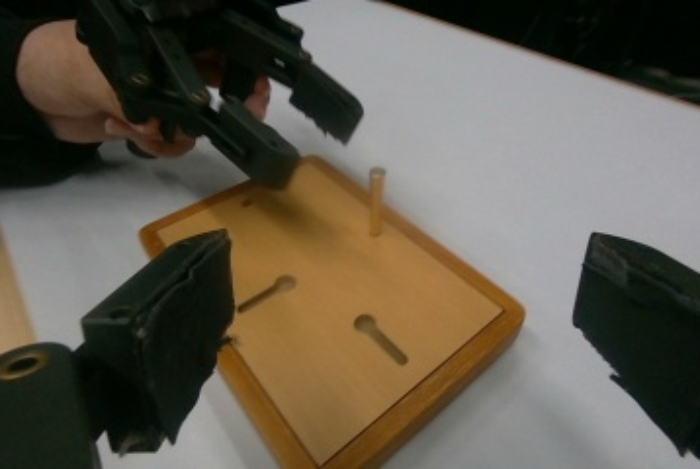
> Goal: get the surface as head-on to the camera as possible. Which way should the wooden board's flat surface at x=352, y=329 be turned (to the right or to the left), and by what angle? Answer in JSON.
{"turn": "right", "degrees": 1}
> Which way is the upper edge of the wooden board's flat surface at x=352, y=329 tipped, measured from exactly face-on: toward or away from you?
Away
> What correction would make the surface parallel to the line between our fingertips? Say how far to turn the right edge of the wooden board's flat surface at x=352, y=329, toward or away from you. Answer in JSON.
{"turn": "away", "degrees": 1}
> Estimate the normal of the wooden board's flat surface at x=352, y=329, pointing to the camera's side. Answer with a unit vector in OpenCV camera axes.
(-0.02, -0.73, -0.69)
